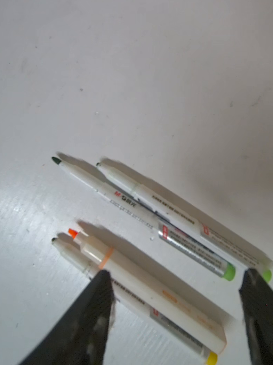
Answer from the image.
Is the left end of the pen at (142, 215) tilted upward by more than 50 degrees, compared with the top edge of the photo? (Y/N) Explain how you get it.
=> Ends: left (53, 156); right (234, 275)
Result: N
